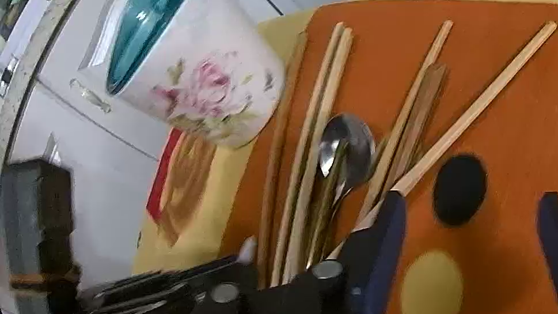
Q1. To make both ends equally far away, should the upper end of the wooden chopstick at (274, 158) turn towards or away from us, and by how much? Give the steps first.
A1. Ends: upper (304, 31); lower (261, 287)
Axis, lower to upper (right, down, forward): x=0.17, y=-0.91, z=0.37
Result: turn it 24 deg towards us

